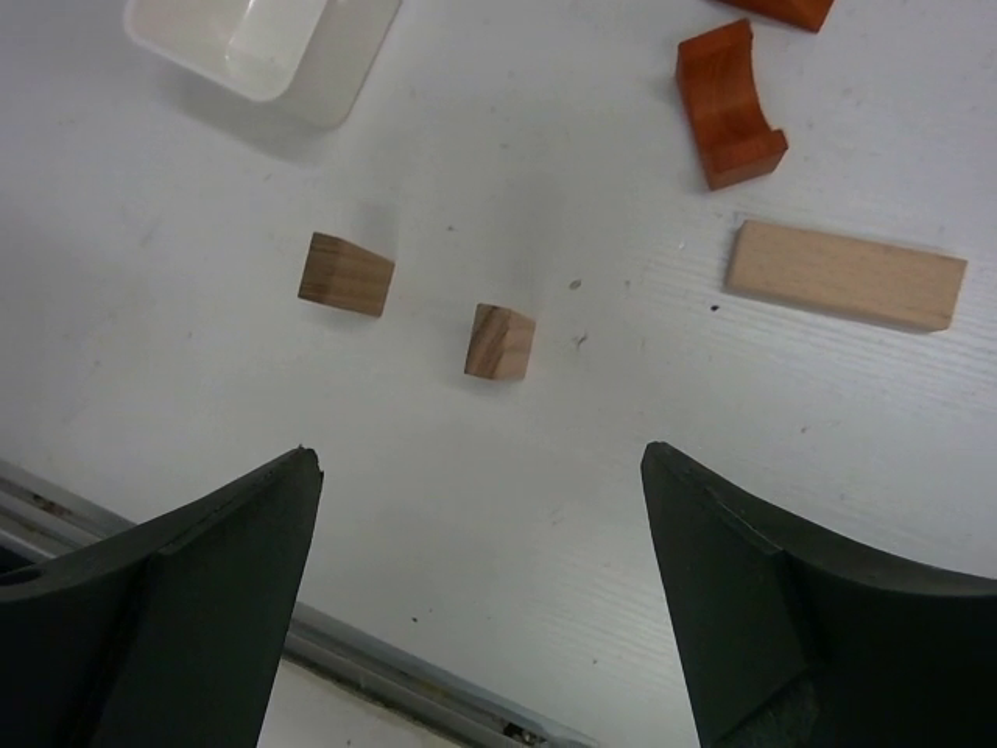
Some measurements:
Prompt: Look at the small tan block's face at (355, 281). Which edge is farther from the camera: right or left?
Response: The right edge

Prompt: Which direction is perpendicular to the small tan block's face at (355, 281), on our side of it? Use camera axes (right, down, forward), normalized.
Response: [0.94, 0.27, -0.22]

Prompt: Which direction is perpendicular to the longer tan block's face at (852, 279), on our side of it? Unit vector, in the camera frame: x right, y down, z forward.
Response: [-0.22, -0.03, -0.97]

